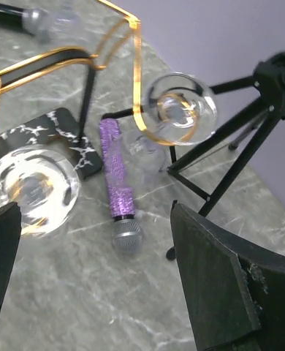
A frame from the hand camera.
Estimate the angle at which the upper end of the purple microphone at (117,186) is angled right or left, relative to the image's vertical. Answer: 11° left.
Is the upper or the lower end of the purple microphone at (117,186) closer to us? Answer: Lower.
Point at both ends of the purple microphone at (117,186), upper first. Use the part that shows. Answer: (104,119) and (130,254)
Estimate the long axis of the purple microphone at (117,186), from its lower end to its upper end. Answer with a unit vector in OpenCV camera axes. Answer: x=-0.21, y=-0.91, z=0.35
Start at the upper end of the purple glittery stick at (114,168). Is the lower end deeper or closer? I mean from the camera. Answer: Closer.
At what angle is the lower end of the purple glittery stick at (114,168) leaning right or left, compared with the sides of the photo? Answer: 11° right.
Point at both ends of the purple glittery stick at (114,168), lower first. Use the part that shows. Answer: (123,216) and (104,119)
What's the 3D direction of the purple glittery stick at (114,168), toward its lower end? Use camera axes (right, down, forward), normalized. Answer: x=0.21, y=0.92, z=-0.32
